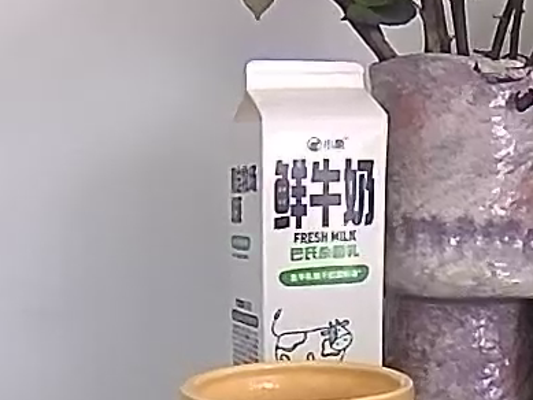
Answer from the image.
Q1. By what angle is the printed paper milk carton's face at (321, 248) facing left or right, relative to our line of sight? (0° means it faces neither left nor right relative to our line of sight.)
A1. right by 20 degrees

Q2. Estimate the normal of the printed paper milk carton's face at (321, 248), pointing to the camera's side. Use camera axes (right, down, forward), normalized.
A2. (0.28, -0.01, -0.96)

